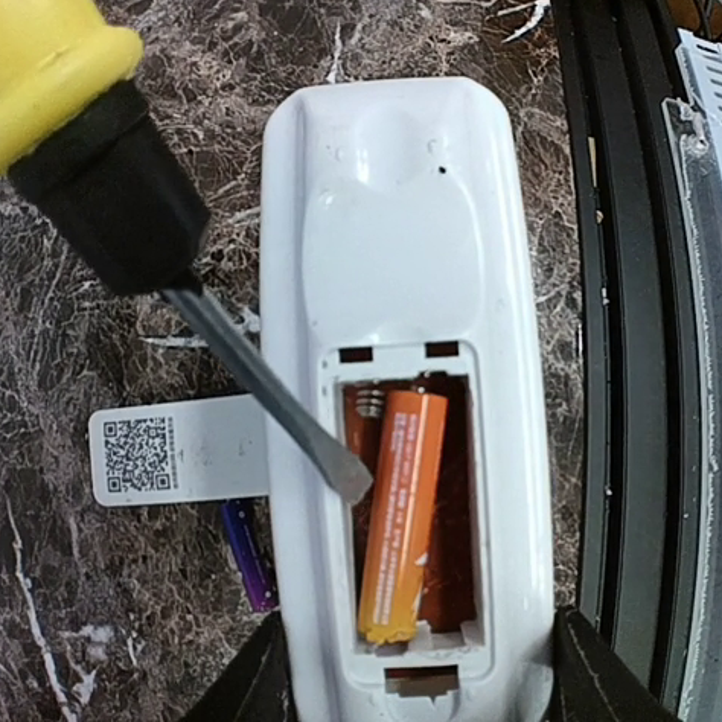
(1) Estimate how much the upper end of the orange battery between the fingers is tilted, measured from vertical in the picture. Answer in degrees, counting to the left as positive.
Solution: -7
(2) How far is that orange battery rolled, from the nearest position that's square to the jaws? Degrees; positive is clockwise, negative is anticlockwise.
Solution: 9
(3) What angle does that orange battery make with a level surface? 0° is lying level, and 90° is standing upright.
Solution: 6°
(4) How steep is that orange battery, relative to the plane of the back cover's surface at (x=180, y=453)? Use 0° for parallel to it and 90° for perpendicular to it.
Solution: 6°
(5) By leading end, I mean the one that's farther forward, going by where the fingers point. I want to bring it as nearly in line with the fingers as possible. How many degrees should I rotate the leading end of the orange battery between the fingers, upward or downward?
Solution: turn it down by 60°
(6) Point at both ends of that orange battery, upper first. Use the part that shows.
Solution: (x=418, y=390) and (x=386, y=646)
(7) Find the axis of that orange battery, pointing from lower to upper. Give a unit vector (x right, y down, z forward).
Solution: x=0.13, y=-0.99, z=0.08
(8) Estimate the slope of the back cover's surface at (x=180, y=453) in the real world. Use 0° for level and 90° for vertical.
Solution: 1°
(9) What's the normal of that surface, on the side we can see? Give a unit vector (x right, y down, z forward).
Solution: x=0.00, y=-0.18, z=-0.98
